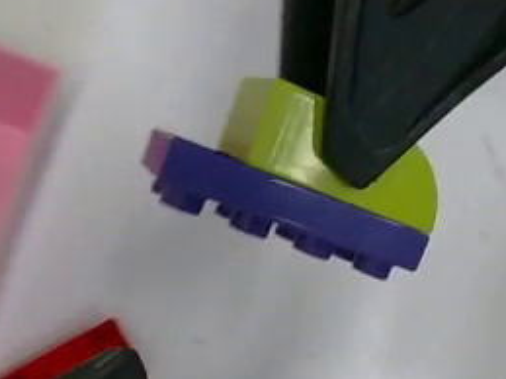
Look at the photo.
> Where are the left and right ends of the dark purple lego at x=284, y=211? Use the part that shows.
x=144, y=157 and x=419, y=264
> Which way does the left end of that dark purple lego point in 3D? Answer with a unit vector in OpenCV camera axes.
x=-0.90, y=-0.35, z=-0.26
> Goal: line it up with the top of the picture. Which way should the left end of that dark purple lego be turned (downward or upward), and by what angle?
Turn it down by 21°
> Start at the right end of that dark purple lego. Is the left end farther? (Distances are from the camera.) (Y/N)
N
